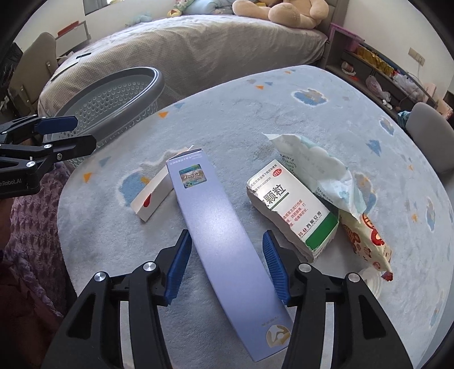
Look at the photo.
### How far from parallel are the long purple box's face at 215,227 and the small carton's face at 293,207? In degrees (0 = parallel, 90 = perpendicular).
6 degrees

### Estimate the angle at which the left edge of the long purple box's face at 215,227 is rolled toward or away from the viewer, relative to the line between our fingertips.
toward the viewer by 1 degree

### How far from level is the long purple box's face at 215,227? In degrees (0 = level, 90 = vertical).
3 degrees

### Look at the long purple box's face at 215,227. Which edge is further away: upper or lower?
the upper edge

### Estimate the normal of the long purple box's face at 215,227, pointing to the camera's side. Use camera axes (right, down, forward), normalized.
(0.01, -0.47, -0.88)

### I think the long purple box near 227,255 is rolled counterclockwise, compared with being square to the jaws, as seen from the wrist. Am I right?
yes

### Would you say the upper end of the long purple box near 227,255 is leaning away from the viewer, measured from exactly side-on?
yes

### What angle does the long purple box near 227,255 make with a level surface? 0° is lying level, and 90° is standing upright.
0 degrees

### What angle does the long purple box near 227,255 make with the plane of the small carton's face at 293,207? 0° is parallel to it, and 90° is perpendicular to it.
1 degree

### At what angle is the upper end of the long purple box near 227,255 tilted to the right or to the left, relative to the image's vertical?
to the left by 25 degrees

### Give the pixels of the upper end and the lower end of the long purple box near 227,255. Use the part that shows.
184,152 and 277,352

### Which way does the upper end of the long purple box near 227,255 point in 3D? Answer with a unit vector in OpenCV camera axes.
(-0.41, -0.80, 0.45)

